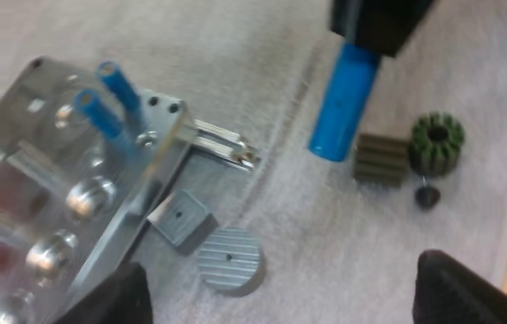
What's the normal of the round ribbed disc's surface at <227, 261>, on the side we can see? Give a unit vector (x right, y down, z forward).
[-0.19, -0.43, -0.88]
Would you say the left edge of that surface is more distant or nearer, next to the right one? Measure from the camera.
More distant.
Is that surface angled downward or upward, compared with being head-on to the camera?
Up.
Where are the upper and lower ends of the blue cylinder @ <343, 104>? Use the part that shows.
<362, 48> and <325, 158>
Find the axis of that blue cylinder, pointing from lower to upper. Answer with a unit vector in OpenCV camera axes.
[0.25, -0.89, -0.39]
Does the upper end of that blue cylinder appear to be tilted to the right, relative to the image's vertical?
Yes.
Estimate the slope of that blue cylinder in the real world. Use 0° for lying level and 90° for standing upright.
43 degrees.
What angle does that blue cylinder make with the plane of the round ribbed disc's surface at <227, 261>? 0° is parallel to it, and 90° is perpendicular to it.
43 degrees.
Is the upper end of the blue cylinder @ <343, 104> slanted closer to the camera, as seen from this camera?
Yes.
